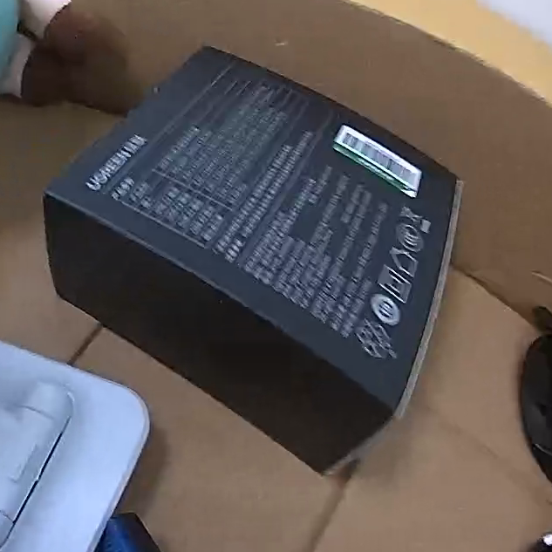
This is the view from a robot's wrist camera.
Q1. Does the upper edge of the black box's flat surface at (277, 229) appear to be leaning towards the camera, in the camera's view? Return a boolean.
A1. false

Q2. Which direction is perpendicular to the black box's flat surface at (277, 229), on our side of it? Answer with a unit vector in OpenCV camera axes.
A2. x=0.27, y=-0.59, z=-0.76

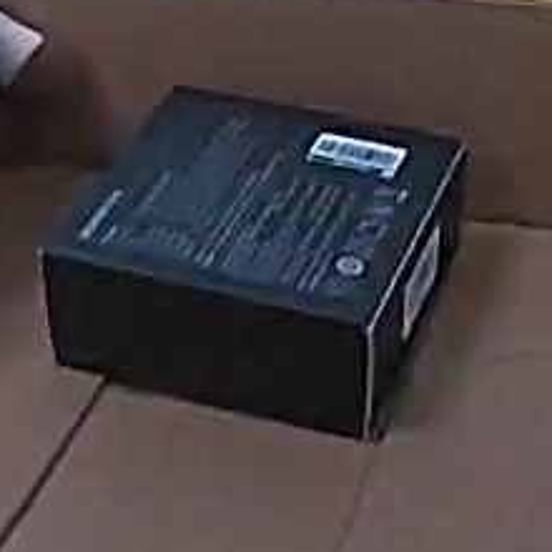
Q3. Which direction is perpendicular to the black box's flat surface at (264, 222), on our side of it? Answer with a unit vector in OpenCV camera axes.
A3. x=-0.01, y=-0.79, z=-0.62

